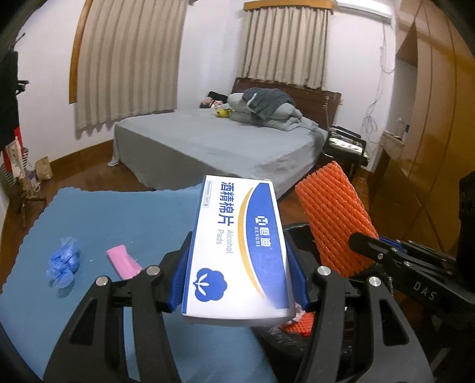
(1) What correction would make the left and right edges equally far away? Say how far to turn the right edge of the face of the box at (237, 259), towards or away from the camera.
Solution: Turn it towards the camera by 8 degrees
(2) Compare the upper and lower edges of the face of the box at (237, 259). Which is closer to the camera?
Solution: Lower
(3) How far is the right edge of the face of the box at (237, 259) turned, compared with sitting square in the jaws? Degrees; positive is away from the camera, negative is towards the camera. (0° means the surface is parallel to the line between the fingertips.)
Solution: 6
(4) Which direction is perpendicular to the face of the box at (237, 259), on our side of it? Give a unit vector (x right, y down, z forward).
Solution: (0.12, -0.73, -0.67)
